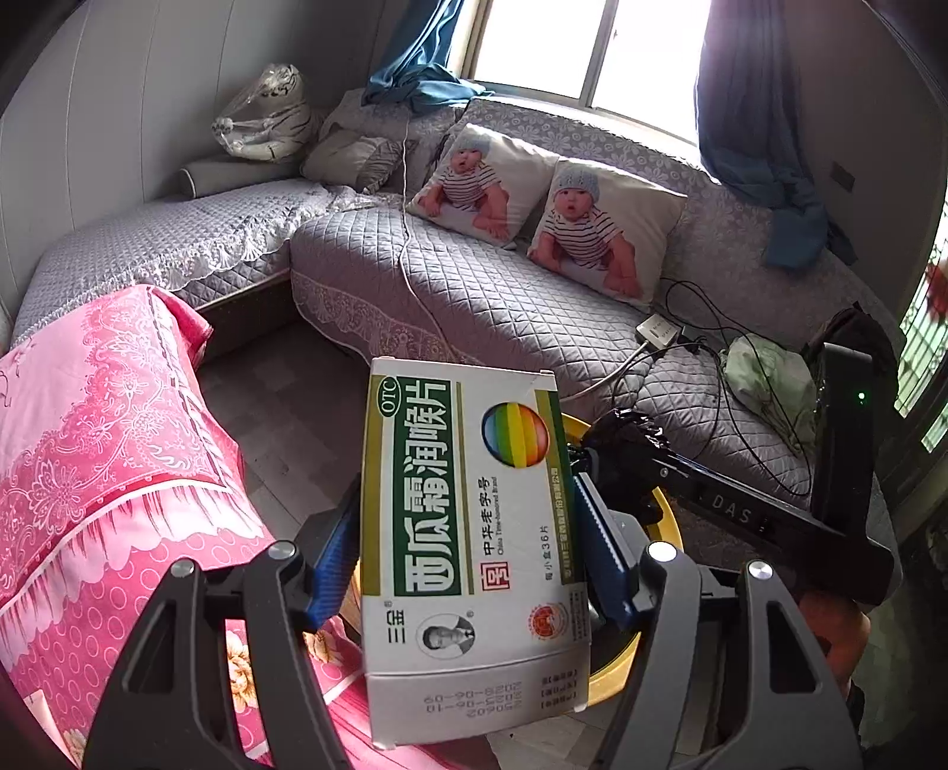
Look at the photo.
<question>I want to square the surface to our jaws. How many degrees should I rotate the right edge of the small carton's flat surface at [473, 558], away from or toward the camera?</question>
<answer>turn it 15° toward the camera</answer>
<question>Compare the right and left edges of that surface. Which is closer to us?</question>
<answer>left</answer>
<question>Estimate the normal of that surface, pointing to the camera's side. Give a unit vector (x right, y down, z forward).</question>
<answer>x=0.28, y=-0.50, z=-0.82</answer>
